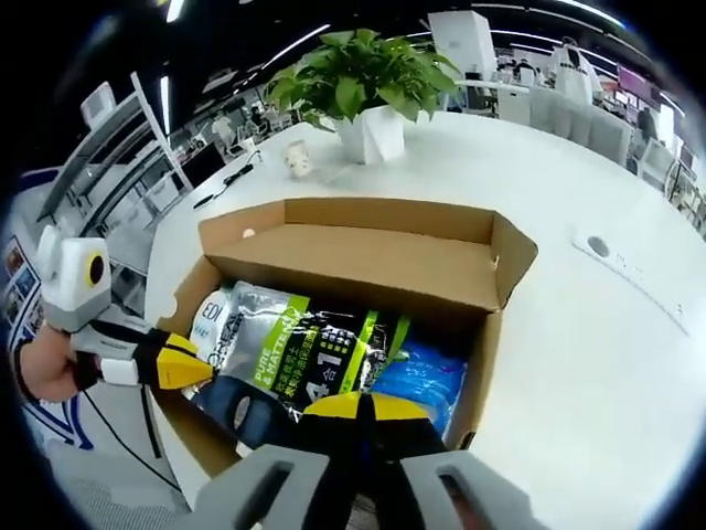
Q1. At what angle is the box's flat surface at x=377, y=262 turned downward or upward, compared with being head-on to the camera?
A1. 70 degrees up

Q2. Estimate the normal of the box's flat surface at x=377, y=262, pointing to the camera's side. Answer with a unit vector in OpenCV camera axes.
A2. (-0.04, -0.94, -0.35)

